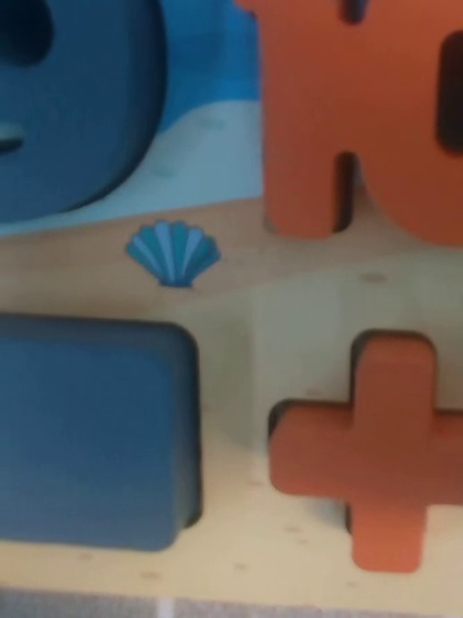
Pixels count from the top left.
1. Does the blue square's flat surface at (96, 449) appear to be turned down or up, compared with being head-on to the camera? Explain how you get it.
Normal (right, down, forward): (-0.24, 0.32, -0.92)
Result: Down.
